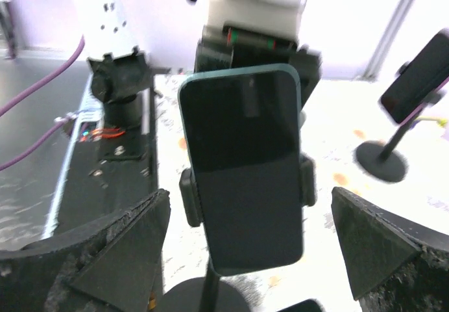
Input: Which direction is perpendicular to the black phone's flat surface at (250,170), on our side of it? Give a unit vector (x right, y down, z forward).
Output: [0.07, 0.34, -0.94]
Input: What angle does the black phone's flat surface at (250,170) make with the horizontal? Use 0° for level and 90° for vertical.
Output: 66 degrees.
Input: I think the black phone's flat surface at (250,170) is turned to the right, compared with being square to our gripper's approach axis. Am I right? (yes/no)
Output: Yes.
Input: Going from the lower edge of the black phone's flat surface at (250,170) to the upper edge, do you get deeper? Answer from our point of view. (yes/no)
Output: No.
